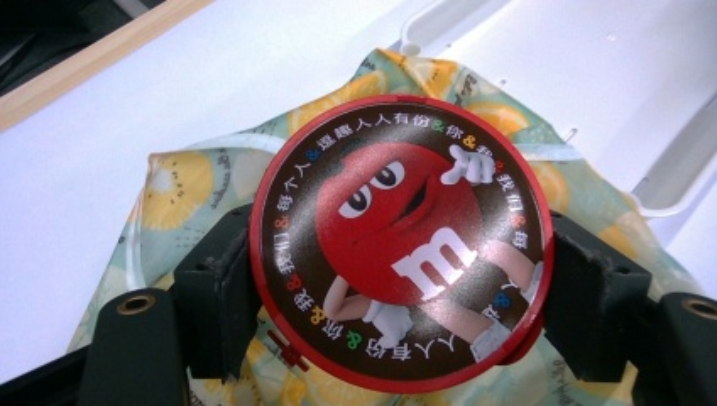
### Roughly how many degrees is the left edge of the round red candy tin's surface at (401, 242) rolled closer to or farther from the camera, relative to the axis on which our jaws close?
1° farther

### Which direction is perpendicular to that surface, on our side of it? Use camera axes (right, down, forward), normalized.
x=-0.01, y=-0.19, z=-0.98

